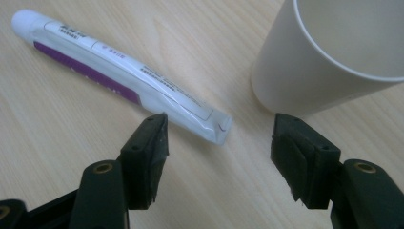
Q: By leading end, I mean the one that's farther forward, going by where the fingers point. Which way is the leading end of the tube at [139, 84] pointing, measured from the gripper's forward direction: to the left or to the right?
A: left
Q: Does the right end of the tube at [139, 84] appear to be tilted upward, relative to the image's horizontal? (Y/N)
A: N
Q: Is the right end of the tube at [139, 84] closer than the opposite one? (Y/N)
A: Y
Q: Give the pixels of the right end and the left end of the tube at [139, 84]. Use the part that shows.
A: [228, 133] and [14, 16]
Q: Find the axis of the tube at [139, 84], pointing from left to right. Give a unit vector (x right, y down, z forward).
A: x=0.87, y=0.47, z=-0.15
